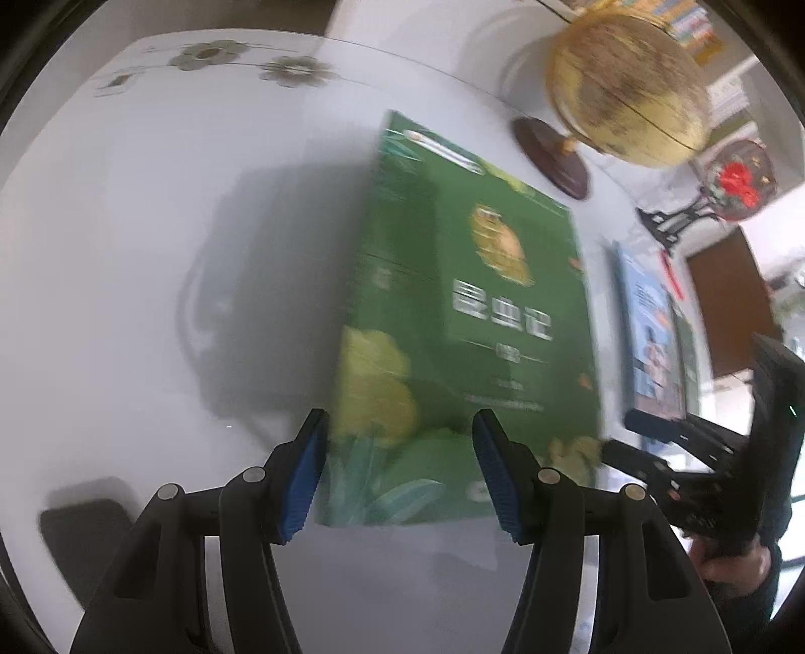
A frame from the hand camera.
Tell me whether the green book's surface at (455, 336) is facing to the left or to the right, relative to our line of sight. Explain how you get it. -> Normal (right, down, forward): [0.41, -0.28, -0.87]
Result: Right.
